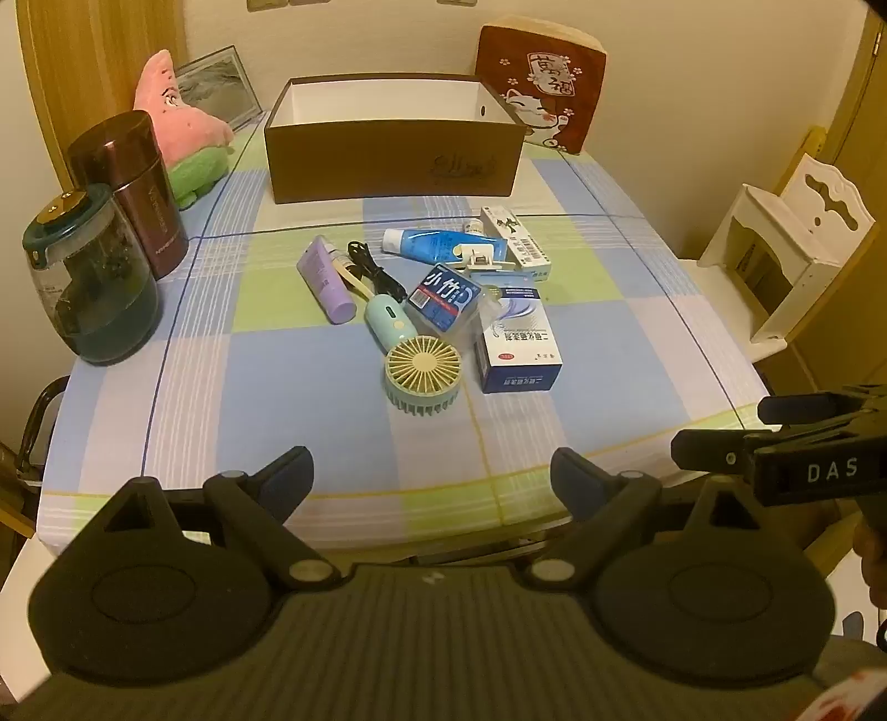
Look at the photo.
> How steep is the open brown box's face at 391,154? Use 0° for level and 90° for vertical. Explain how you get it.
Normal (right, down, forward): (0.17, 0.83, -0.53)
Up: (0.10, -0.60, -0.80)
Result: 87°
